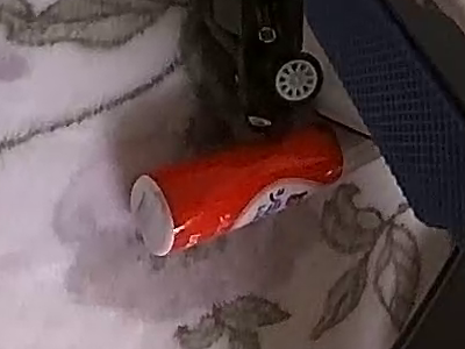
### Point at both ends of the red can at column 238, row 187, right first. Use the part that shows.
column 339, row 146 and column 134, row 221

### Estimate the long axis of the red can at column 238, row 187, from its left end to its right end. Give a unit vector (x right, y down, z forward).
x=0.87, y=-0.30, z=0.40

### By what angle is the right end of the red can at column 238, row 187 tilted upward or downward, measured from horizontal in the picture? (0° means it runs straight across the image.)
Upward by 20 degrees.

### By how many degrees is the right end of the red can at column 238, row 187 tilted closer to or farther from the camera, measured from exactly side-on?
Farther from the camera by 24 degrees.

